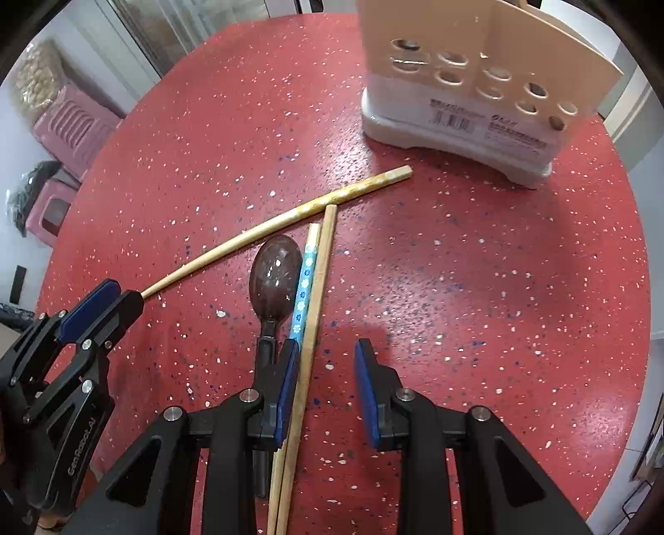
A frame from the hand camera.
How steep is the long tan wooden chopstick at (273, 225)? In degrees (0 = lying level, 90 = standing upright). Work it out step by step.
Ends: left (142, 296); right (412, 169)
Axis, right to left (right, down, forward): [-0.92, 0.39, 0.00]
Up: [-0.12, -0.29, -0.95]
Result: 0 deg

